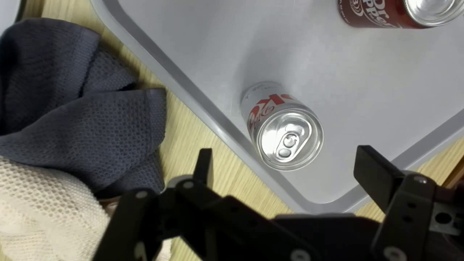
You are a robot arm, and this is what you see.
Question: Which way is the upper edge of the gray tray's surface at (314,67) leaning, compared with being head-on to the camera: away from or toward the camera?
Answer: toward the camera

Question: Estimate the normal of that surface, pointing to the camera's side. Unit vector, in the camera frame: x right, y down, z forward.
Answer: (0.07, 0.36, -0.93)

